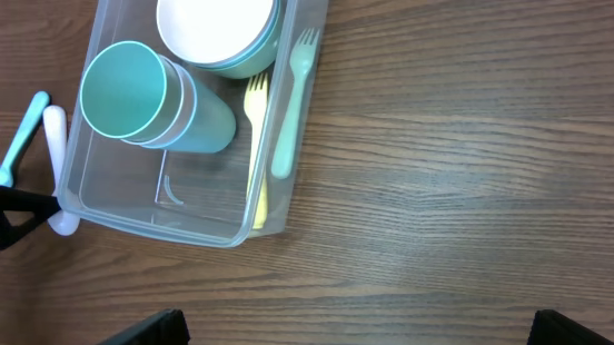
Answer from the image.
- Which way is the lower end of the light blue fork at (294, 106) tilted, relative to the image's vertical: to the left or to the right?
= Left
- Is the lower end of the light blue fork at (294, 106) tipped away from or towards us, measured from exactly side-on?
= Towards
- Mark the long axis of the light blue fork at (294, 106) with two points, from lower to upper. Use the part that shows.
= (279, 179) and (310, 27)
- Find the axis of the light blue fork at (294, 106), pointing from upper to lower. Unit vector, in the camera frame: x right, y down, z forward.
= (-0.20, 0.98, -0.10)
